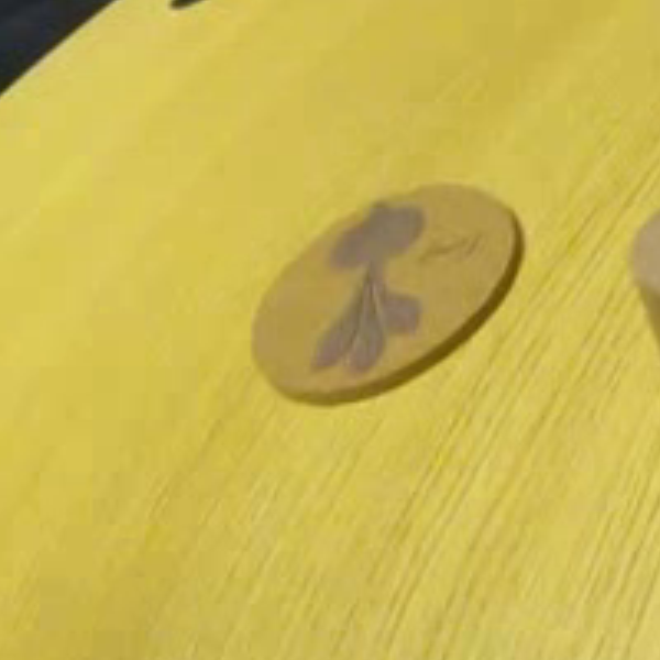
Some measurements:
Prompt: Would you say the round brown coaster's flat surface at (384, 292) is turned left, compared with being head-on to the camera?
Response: yes

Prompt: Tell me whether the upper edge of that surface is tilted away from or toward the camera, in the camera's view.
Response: away

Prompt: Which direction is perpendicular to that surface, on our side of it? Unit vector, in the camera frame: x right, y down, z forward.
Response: (-0.49, -0.65, -0.58)

